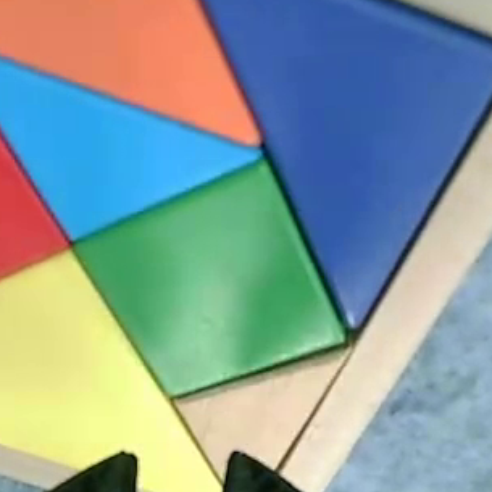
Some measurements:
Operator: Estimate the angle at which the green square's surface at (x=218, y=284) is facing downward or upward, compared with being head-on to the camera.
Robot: down by 30 deg
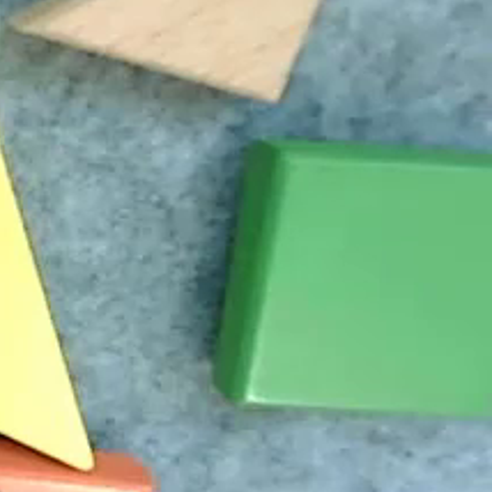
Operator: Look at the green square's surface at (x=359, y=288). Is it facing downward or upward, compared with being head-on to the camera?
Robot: down
